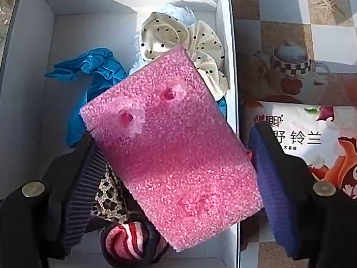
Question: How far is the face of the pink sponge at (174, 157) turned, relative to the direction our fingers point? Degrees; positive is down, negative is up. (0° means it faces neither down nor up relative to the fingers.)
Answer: -17

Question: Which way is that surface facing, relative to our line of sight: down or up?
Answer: Down.

